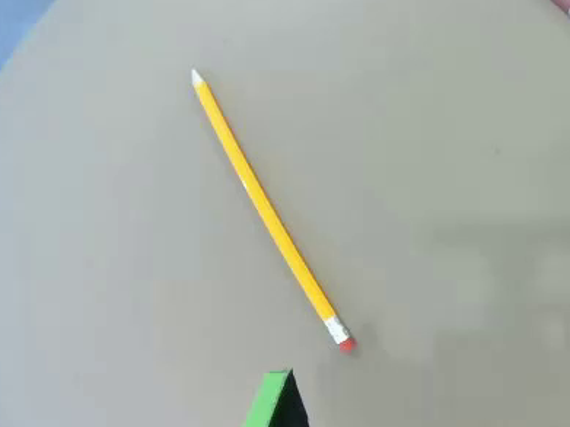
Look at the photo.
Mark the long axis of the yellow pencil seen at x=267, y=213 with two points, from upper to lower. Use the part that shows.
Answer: x=192, y=70 and x=349, y=350
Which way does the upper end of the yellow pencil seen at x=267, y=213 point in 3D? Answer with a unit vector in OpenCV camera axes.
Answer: (-0.48, -0.82, 0.33)
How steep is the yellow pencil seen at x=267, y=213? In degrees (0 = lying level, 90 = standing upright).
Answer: 0°
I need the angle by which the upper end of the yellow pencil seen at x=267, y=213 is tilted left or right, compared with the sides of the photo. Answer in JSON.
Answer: {"direction": "left", "degrees": 29}
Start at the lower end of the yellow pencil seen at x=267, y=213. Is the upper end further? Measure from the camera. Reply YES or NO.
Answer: YES
